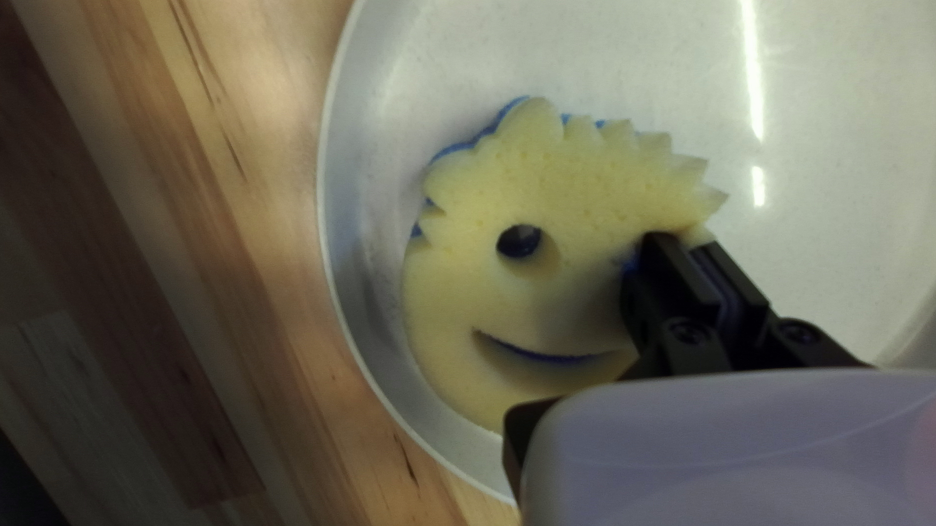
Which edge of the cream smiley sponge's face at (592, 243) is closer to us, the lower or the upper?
the upper edge
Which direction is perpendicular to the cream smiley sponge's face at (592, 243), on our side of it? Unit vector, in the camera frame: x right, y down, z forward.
x=-0.03, y=0.36, z=-0.93
